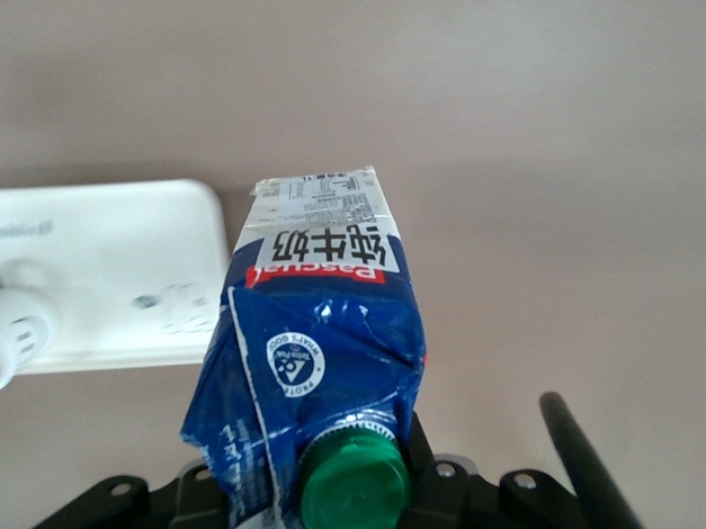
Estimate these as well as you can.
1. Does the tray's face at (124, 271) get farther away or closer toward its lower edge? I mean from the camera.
Farther away.
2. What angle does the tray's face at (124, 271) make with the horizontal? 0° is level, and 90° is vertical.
1 degree.
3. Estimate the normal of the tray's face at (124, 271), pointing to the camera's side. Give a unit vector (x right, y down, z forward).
x=0.00, y=0.33, z=-0.94
